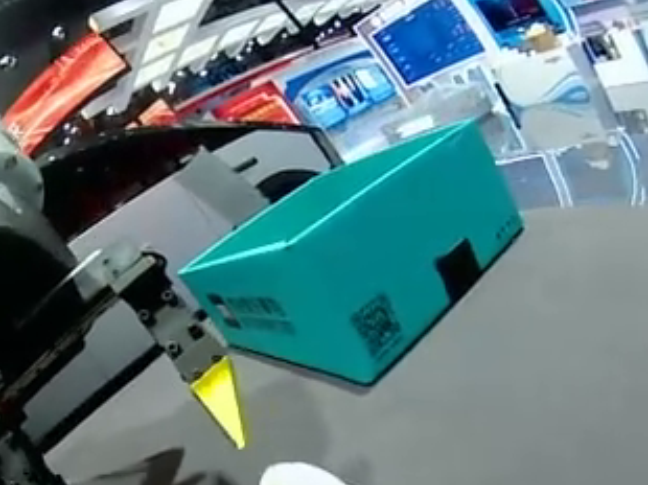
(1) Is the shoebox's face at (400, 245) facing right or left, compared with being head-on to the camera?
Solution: right
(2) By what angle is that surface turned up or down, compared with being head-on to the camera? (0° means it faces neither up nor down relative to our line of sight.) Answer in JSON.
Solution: {"direction": "up", "degrees": 6}
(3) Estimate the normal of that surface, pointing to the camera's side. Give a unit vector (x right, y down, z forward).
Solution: (0.53, -0.10, -0.84)
